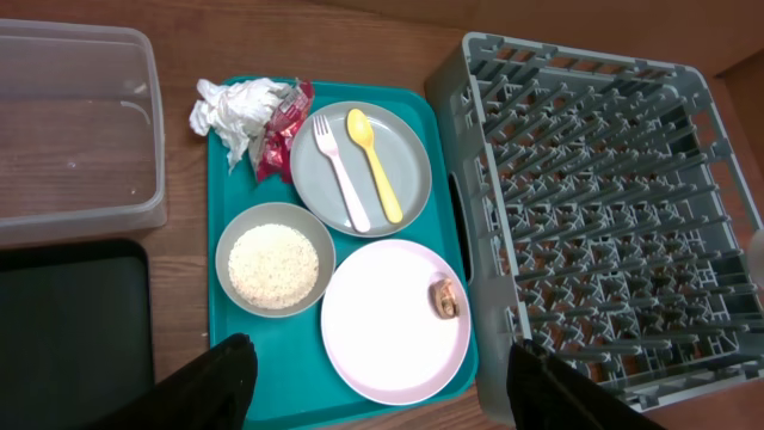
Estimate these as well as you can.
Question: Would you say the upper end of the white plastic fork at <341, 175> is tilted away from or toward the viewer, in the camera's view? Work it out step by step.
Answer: Ends: upper <315, 115>; lower <365, 231>
Axis, lower to upper (right, down, forward): [-0.40, -0.91, 0.11]
Result: Away from the viewer.

